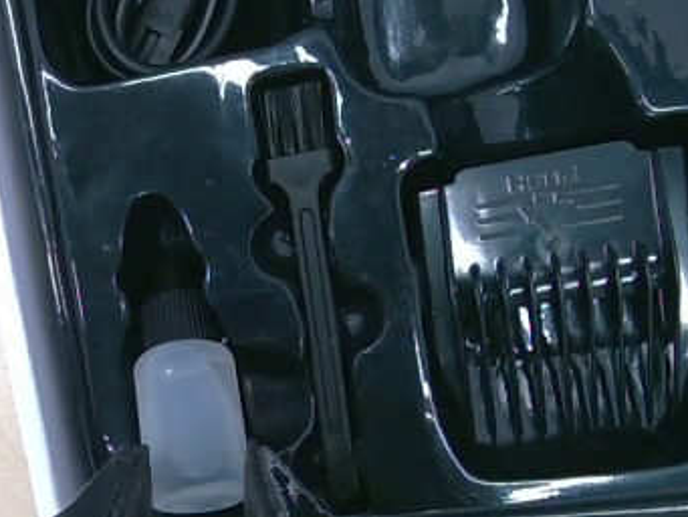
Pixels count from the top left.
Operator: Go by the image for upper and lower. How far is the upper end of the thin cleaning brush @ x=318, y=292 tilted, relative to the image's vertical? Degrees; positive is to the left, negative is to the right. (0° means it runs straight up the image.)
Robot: 7
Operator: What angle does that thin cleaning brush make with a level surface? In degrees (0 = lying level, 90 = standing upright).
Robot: 2 degrees.
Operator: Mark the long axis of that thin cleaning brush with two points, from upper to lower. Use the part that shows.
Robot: x=290, y=76 and x=344, y=501
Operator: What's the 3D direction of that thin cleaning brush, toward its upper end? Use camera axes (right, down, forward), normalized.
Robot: (-0.13, -0.99, 0.02)
